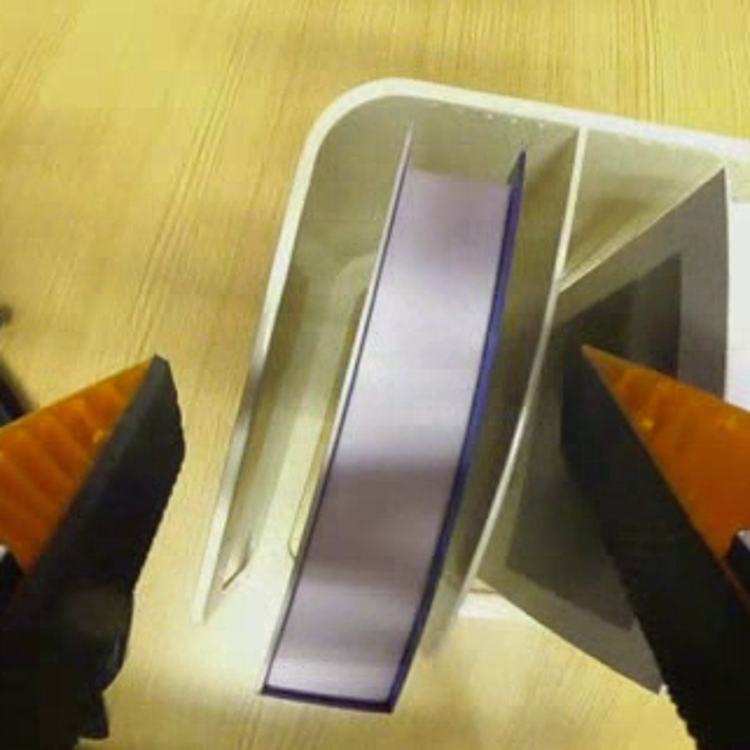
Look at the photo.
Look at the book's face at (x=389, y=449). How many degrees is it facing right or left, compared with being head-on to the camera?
Right by 3°
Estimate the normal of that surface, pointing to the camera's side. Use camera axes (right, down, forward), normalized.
[0.04, -0.12, -0.99]
